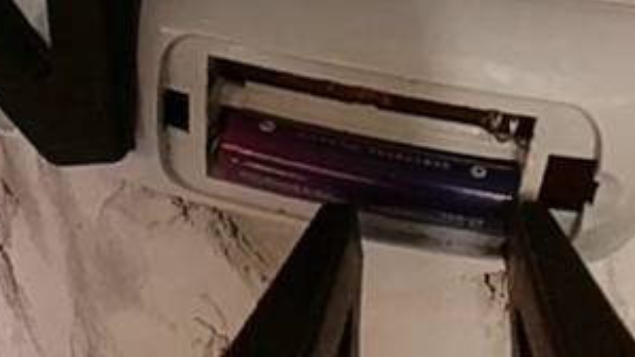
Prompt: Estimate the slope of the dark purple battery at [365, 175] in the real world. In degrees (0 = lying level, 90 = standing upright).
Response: 9°

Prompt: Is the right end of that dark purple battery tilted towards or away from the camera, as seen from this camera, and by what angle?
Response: 6° towards the camera

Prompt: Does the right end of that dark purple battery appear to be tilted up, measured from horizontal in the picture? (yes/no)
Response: no

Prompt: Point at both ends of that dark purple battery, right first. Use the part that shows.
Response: [516, 204] and [217, 137]

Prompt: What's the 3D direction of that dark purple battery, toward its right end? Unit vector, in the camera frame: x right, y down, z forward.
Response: [0.96, 0.23, -0.16]

